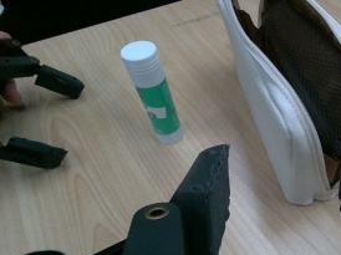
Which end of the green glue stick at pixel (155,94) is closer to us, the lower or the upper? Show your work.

Ends: upper (134,41); lower (174,143)
Axis, lower to upper (right, down, forward): [-0.24, -0.67, -0.70]
Result: the upper end

